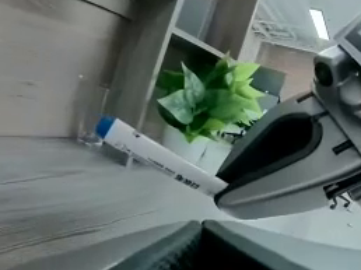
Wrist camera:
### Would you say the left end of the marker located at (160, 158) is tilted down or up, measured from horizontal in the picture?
up

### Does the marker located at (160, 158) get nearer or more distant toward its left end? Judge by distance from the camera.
nearer

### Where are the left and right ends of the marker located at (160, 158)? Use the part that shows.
(98, 122) and (223, 191)

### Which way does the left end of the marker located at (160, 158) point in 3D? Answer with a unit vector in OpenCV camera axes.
[-0.82, -0.50, -0.30]

